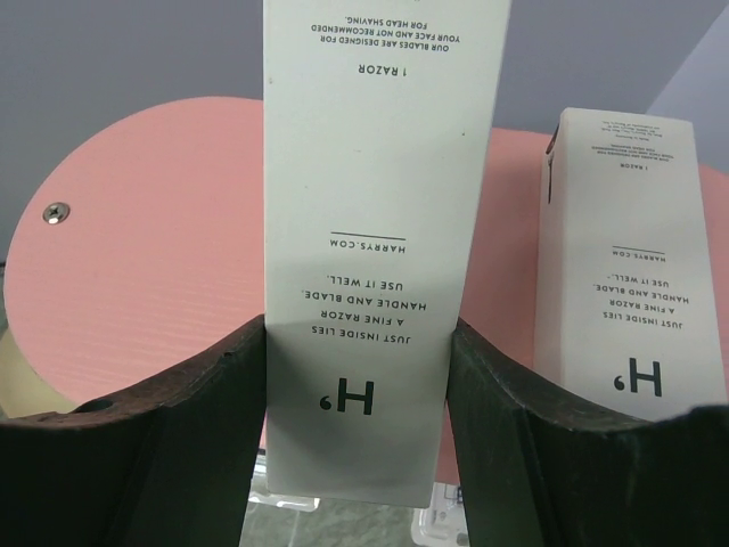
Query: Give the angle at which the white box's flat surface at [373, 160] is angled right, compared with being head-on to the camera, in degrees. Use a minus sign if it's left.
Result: -4
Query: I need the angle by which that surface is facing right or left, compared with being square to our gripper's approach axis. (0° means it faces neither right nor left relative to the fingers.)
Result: left by 4 degrees
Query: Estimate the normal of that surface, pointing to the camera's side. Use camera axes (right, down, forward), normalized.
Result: x=-0.09, y=0.35, z=-0.93
